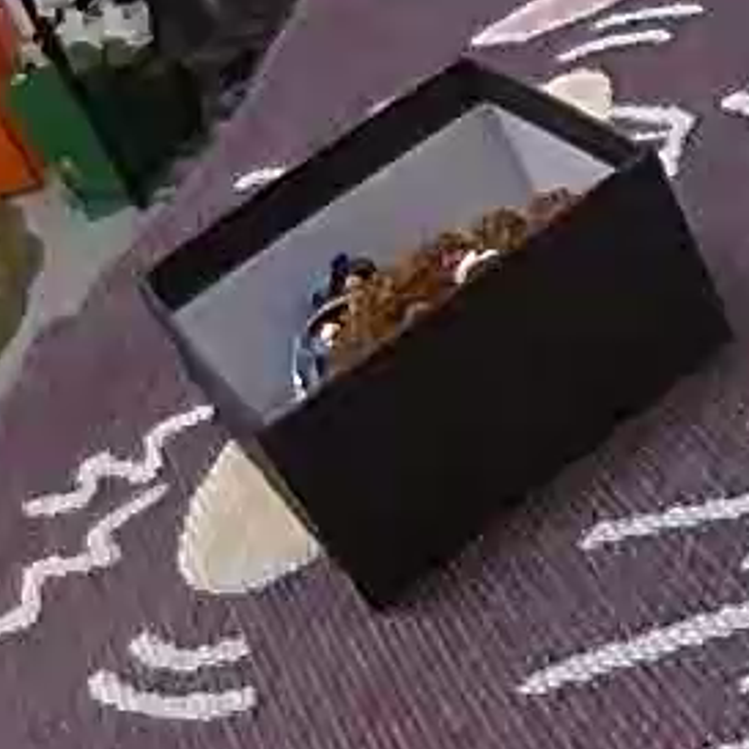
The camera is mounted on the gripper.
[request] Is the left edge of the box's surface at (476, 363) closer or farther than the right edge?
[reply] closer
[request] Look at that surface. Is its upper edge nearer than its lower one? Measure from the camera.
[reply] yes
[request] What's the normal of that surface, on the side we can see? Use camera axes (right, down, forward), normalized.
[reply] x=0.40, y=0.36, z=-0.84
